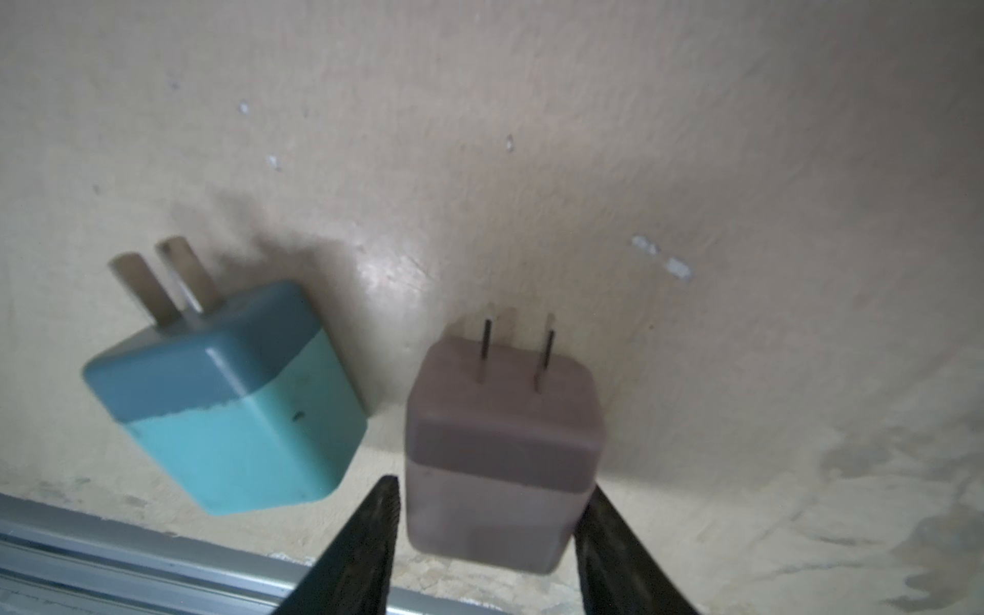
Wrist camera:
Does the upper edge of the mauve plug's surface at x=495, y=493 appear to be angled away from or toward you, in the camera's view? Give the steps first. Normal (right, down, forward): [-0.08, 0.42, -0.91]
Result: Toward.
